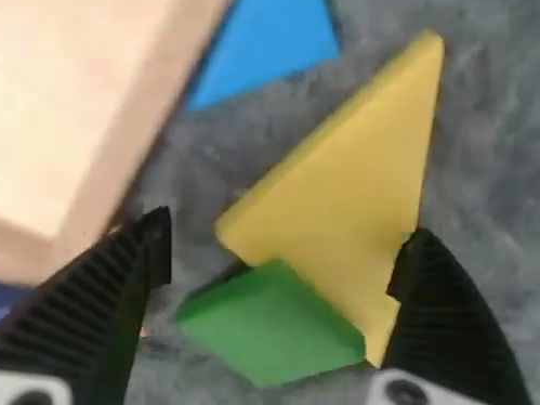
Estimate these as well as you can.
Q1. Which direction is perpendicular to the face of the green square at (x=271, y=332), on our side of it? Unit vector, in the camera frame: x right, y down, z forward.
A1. x=-0.01, y=0.60, z=-0.80

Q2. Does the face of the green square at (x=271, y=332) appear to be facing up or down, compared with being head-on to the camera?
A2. Down

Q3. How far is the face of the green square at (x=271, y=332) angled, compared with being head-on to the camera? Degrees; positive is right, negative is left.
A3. -2

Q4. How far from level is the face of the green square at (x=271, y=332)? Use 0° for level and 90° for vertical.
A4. 15°

